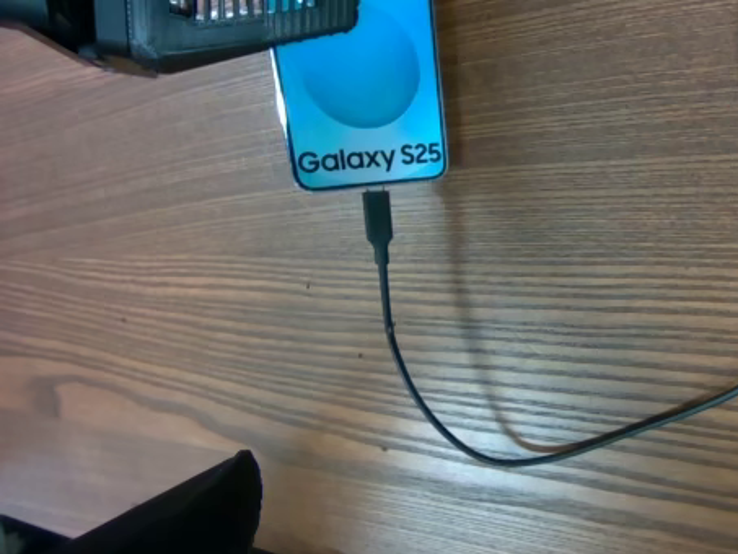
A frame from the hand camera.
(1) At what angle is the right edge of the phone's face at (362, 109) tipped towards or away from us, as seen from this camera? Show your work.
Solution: Normal (right, down, forward): (0.06, 0.18, -0.98)
Result: away by 3 deg
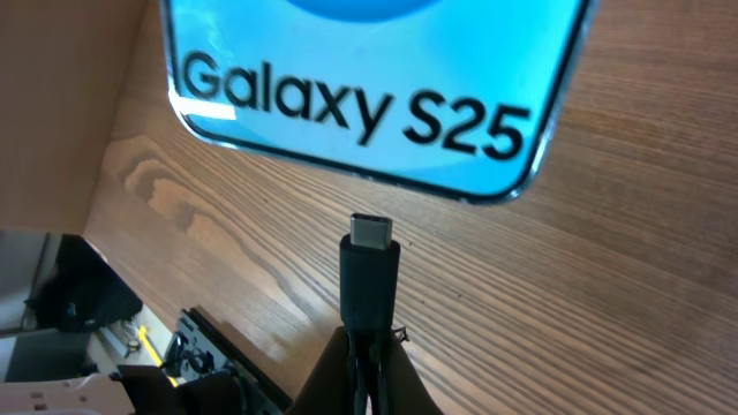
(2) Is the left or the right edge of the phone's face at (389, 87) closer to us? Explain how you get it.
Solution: Normal (right, down, forward): (-0.28, 0.33, -0.90)
Result: right
